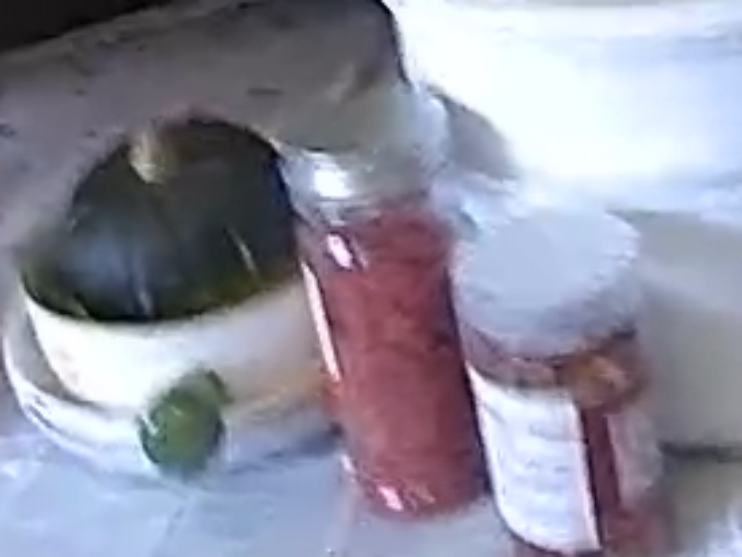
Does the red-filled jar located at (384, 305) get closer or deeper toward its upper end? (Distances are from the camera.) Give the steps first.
Ends: upper (353, 91); lower (420, 518)
Axis, lower to upper (right, down, forward): (-0.14, -0.90, -0.42)
Result: Closer
